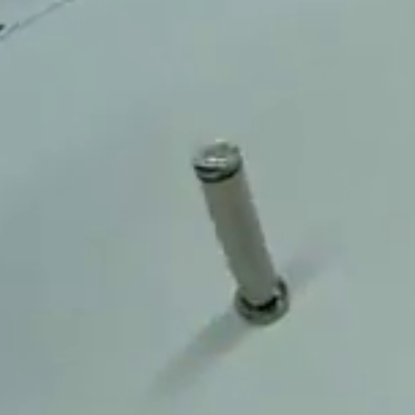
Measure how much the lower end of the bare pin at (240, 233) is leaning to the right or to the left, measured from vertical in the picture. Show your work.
Ends: lower (273, 320); upper (212, 144)
Result: 19° right
